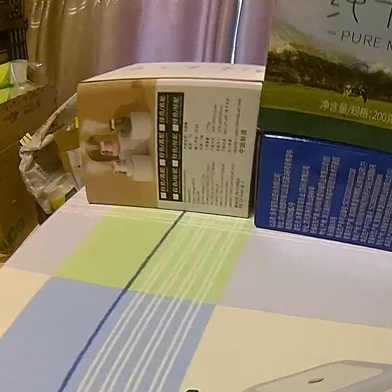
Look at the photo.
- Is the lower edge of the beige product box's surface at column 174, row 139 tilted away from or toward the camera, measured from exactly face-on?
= Away
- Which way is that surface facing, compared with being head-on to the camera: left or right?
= Left
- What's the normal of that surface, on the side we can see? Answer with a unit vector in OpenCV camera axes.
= (-0.28, 0.42, -0.86)
